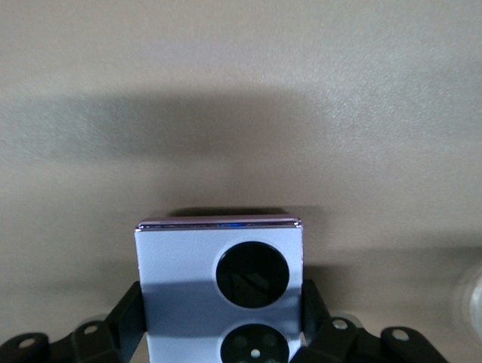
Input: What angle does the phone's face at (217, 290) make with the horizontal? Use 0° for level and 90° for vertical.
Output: 4 deg
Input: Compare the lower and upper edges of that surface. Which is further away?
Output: the lower edge
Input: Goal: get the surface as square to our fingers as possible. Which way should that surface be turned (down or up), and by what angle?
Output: turn it 2 deg up
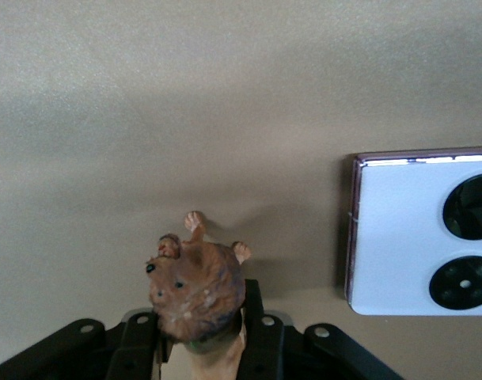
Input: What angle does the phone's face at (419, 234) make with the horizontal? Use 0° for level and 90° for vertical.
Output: 3 deg
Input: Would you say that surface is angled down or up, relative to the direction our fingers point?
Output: down
